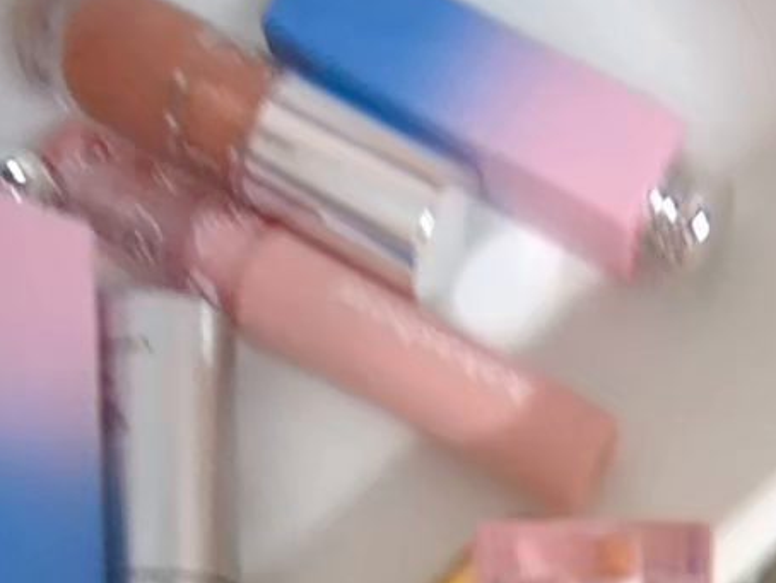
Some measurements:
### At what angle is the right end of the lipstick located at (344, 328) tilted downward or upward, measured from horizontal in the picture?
Down by 31 degrees

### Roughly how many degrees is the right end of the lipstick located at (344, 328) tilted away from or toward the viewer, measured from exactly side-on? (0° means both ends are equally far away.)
Toward by 18 degrees

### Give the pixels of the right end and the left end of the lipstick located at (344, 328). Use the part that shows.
(602, 480) and (41, 149)

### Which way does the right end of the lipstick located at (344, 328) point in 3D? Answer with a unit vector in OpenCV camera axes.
[0.85, 0.44, -0.28]

